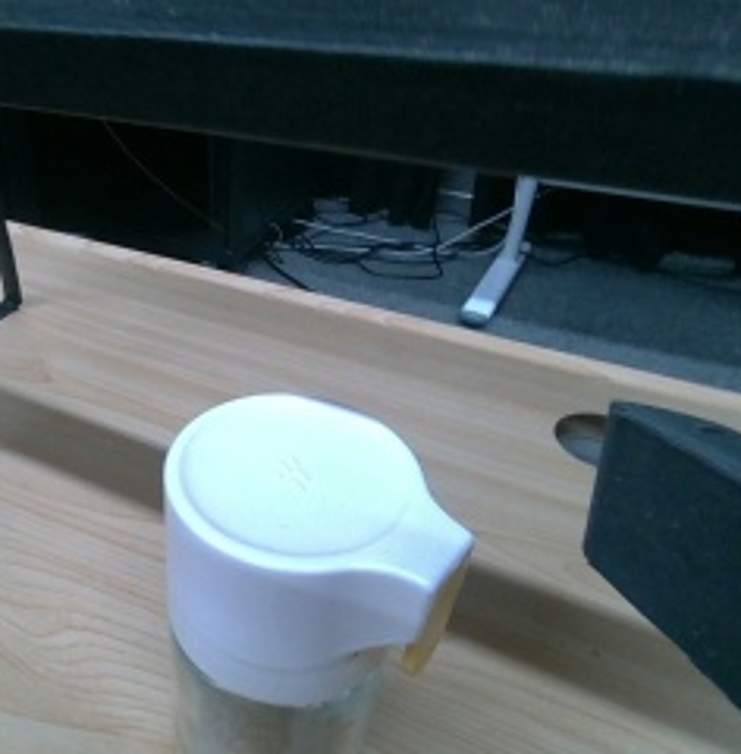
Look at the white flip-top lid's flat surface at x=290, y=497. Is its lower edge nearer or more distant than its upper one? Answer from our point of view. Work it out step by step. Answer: Normal (right, down, forward): x=0.12, y=-0.81, z=-0.58
Result: Nearer.
